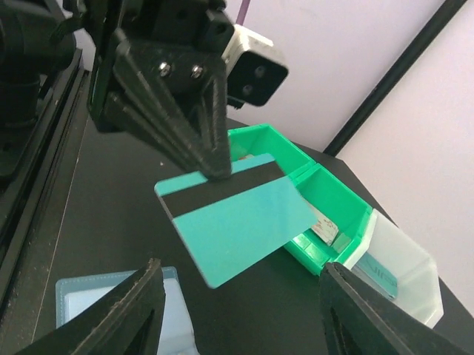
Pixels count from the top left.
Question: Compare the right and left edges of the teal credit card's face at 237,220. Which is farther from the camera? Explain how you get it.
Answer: Normal (right, down, forward): [0.47, -0.56, -0.69]
Result: right

